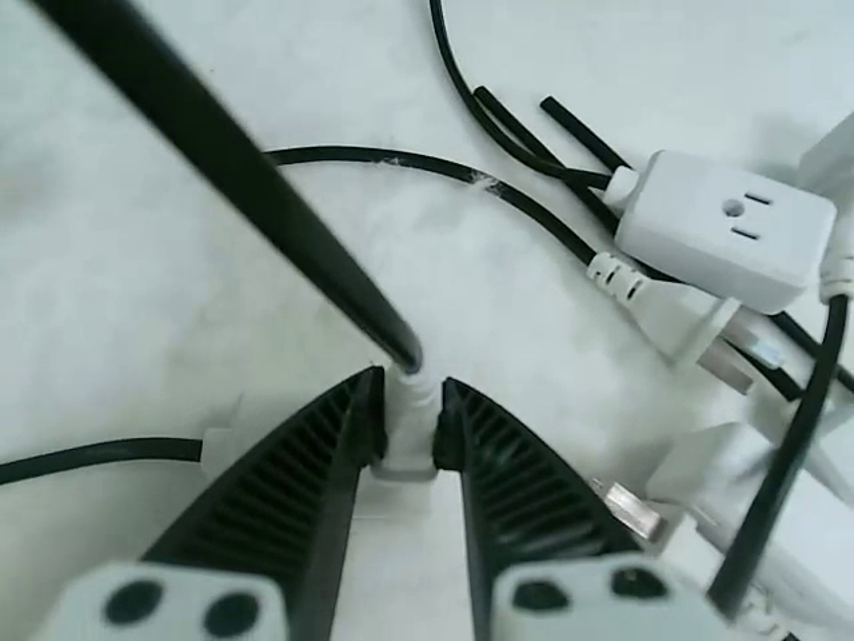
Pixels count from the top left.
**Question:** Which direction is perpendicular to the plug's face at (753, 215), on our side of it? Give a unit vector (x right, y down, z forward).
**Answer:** x=-0.09, y=-0.40, z=-0.91

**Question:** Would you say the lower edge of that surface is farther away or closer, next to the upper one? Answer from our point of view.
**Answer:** closer

